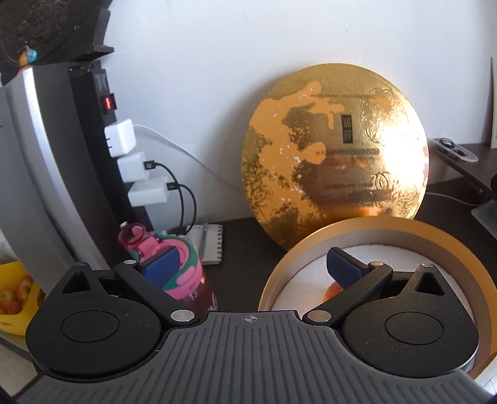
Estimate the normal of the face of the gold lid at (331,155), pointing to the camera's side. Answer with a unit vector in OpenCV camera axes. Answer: x=-0.07, y=0.24, z=-0.97
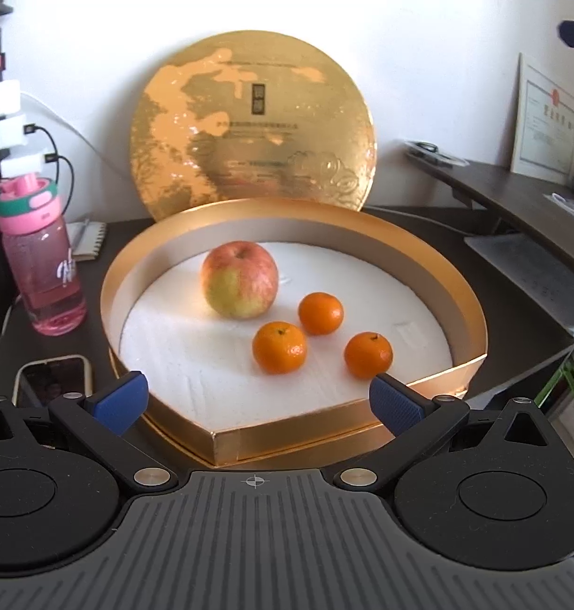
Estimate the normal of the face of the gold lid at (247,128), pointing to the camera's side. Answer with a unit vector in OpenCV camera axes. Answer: x=0.21, y=0.31, z=-0.93
